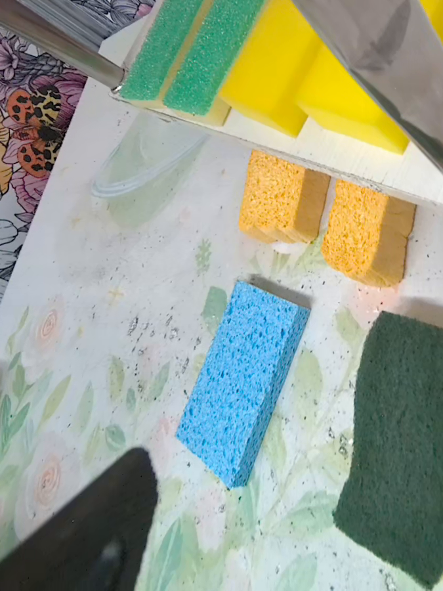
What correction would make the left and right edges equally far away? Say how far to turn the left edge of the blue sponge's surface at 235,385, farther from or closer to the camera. Turn it 49° closer to the camera.
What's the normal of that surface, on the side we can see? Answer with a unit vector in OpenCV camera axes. x=-0.76, y=-0.24, z=-0.60
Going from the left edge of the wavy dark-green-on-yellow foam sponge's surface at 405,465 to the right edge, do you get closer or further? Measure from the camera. Closer.
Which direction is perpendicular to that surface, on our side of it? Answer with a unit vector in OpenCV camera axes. x=-0.74, y=-0.23, z=-0.63
